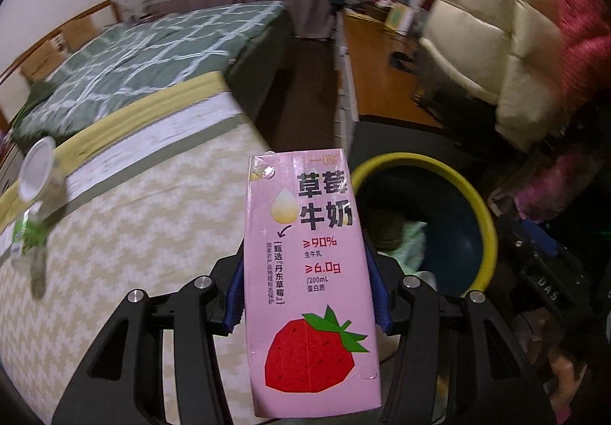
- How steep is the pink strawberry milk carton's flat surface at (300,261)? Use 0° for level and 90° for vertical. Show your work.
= Normal (right, down, forward): (-0.04, -0.46, -0.89)
Up: (0.05, -0.49, -0.87)
Result: 6°
